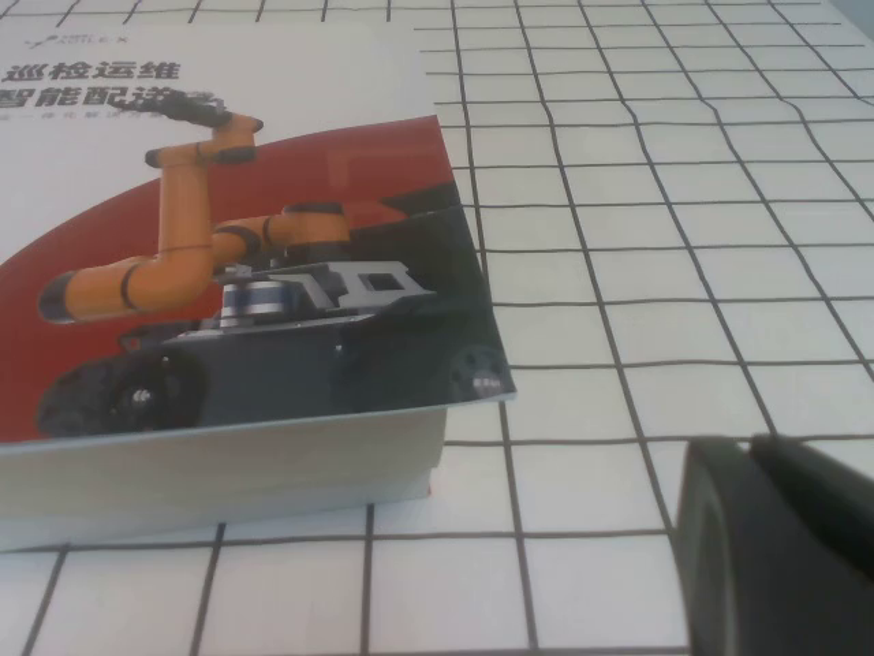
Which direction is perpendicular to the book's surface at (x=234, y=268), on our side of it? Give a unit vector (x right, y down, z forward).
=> (0.02, -0.77, -0.64)
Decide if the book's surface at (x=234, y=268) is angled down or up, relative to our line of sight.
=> up
